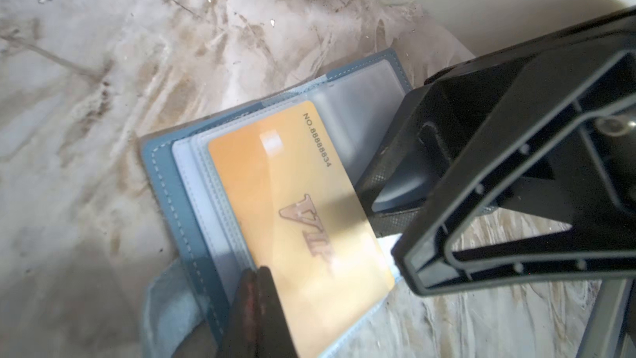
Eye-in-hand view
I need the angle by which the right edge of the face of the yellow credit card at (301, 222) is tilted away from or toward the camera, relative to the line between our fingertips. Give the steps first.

Normal (right, down, forward): (0.53, -0.15, -0.83)
Line between the fingertips: (0.97, -0.02, 0.23)
Result: 20 degrees away from the camera

